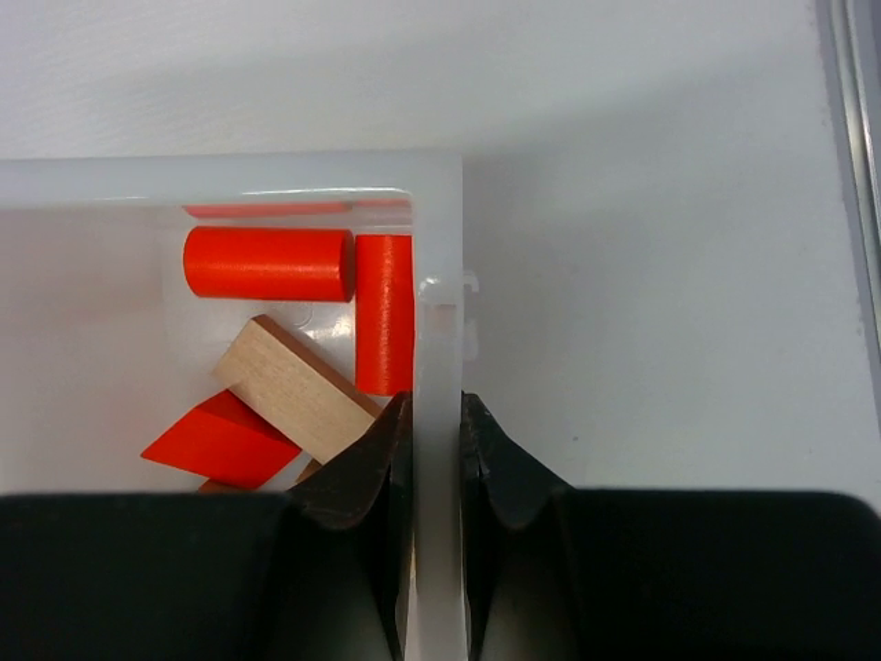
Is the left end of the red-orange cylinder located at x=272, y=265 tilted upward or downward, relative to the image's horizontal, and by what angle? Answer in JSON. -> {"direction": "none", "degrees": 0}
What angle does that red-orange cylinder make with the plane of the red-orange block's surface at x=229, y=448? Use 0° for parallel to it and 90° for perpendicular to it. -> 18 degrees.
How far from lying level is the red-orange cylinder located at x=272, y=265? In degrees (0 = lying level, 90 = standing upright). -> 9 degrees.
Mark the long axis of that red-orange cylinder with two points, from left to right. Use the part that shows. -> x=184, y=264 and x=353, y=265
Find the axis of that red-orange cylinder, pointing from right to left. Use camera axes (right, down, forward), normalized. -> x=-1.00, y=-0.01, z=0.03
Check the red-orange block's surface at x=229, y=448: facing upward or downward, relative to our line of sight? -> Down.
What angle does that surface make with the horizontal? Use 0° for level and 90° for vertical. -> 16 degrees.
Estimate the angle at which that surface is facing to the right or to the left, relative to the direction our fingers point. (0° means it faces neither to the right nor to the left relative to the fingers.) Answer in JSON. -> {"direction": "right", "degrees": 18}
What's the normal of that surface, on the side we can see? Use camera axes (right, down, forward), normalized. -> x=0.27, y=0.36, z=-0.89
